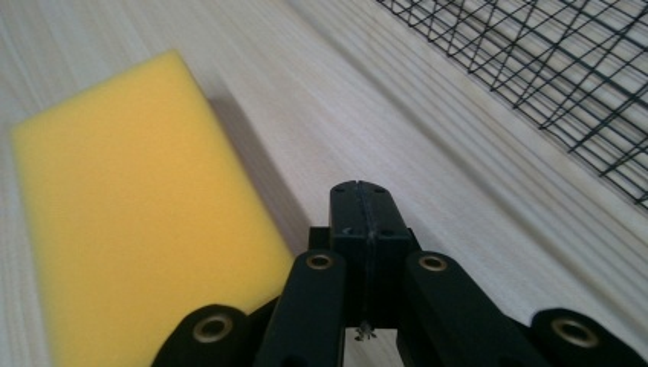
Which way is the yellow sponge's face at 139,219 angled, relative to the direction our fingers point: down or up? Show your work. Normal (right, down, forward): [-0.10, -0.41, -0.91]
Fingers: [-0.01, -0.31, 0.95]
Result: Up
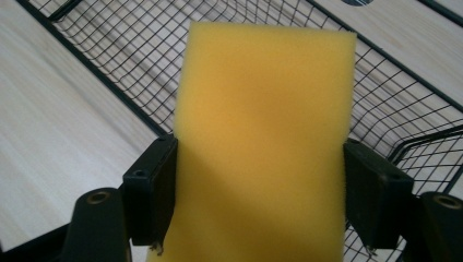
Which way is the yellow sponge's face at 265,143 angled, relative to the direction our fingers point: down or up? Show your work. Normal (right, down, forward): [-0.08, -0.05, -1.00]
Fingers: [-0.01, -0.31, 0.95]
Result: Up
